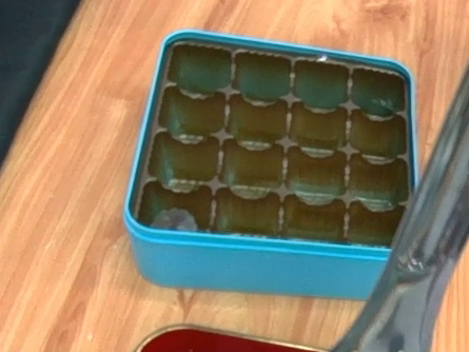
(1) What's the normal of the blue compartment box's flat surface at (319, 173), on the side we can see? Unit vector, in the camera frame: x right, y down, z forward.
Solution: (-0.06, -0.62, -0.78)
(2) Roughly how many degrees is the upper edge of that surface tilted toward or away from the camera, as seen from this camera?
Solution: away by 39 degrees
